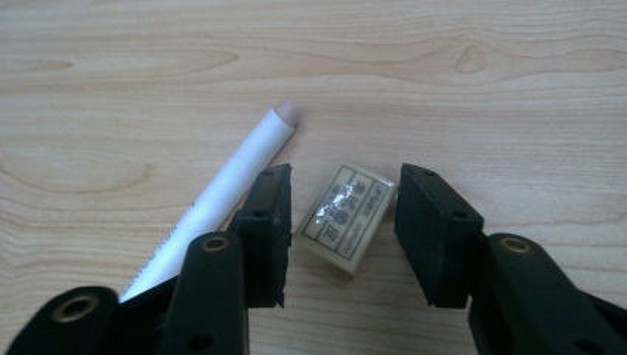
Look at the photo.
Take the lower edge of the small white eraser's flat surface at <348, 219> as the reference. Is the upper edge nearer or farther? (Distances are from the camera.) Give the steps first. Normal (right, down, forward): (-0.11, -0.36, -0.93)
Result: Farther
